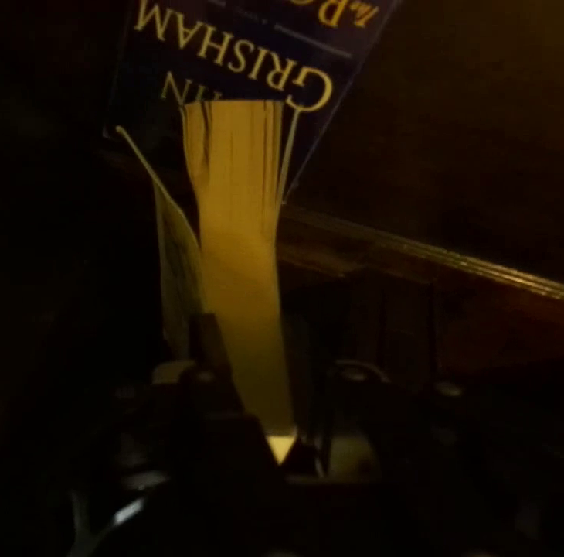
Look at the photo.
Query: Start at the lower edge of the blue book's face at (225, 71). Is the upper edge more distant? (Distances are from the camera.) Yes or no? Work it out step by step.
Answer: Normal (right, down, forward): [-0.13, 0.69, -0.72]
Result: no
